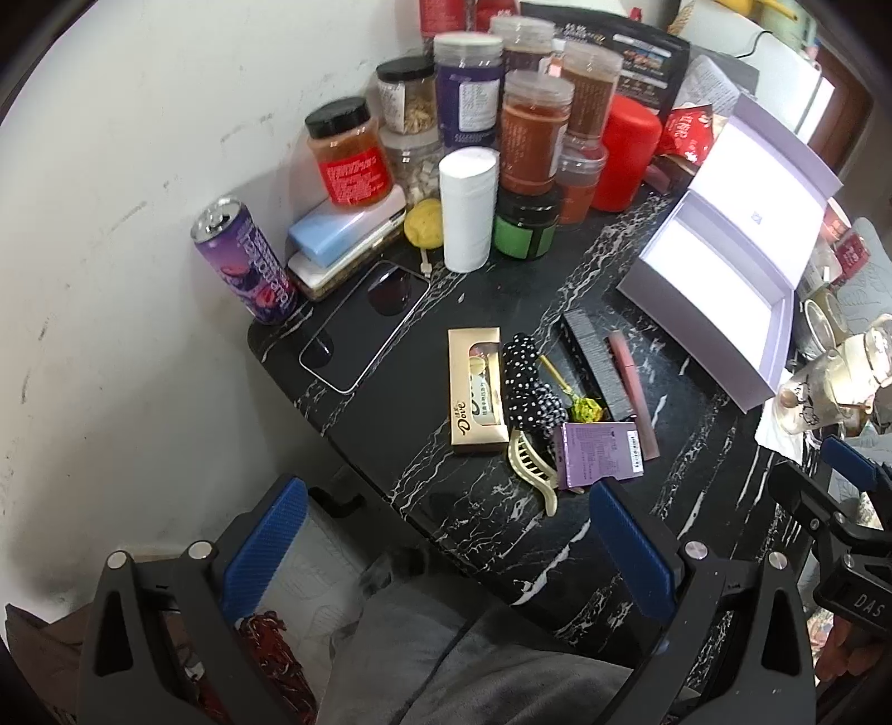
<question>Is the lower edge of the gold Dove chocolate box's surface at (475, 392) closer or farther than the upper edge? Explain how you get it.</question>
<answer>Normal (right, down, forward): [-0.03, -0.39, -0.92]
Result: closer</answer>
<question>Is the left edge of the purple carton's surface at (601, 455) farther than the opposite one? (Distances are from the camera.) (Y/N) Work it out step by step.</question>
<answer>Normal (right, down, forward): [0.30, -0.38, -0.88]
Result: N</answer>
